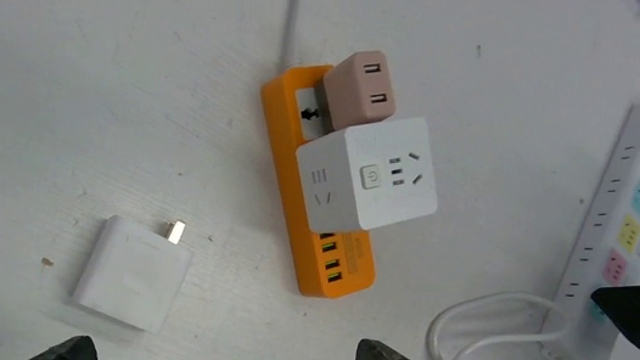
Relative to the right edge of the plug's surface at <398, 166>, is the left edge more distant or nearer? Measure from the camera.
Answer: nearer
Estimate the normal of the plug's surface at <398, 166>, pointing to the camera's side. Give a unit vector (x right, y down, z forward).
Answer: x=0.50, y=-0.13, z=-0.86
